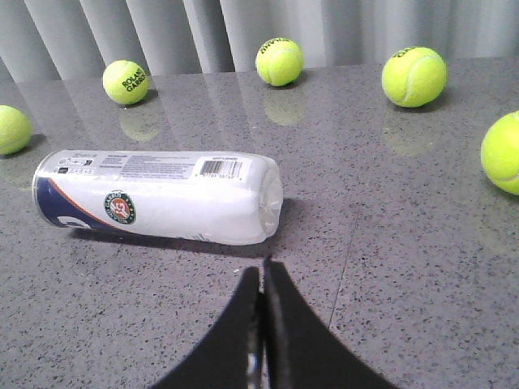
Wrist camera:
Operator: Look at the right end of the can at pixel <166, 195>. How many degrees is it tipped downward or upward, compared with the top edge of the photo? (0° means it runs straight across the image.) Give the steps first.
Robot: Ends: right <282, 205>; left <32, 184>
Result: down by 5 degrees
